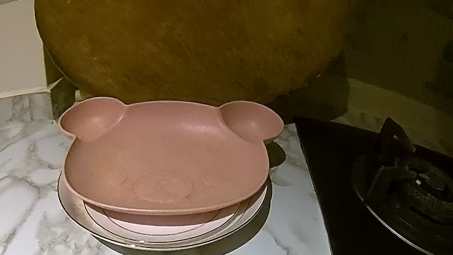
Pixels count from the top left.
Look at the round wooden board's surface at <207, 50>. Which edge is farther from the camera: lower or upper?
the lower edge
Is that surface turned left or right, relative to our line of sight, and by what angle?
4° left
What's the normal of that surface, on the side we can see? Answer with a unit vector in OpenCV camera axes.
x=-0.01, y=0.51, z=-0.86
